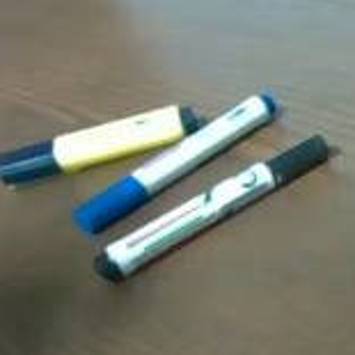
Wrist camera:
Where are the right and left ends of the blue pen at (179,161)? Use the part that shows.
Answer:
(272,100) and (80,226)
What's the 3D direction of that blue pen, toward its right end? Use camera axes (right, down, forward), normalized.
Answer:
x=0.76, y=-0.56, z=0.33
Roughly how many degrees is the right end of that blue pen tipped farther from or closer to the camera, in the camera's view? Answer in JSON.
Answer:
{"direction": "farther", "degrees": 20}
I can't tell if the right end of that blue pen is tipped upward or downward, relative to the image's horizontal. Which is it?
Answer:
up
